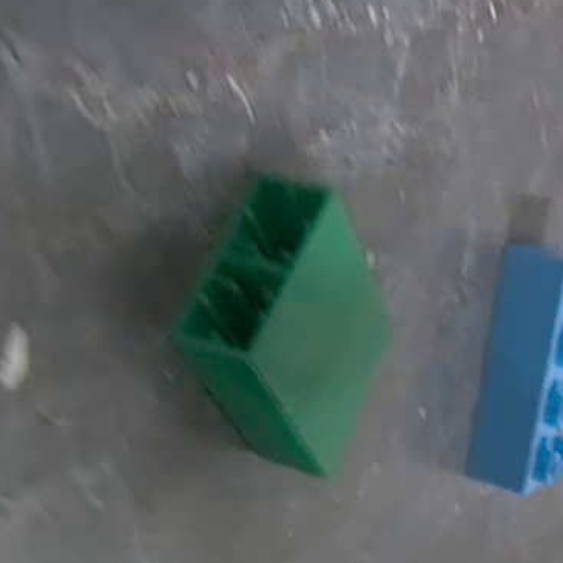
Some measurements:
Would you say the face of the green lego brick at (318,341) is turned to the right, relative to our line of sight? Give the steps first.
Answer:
Normal (right, down, forward): [0.82, 0.22, -0.53]
Result: Yes.
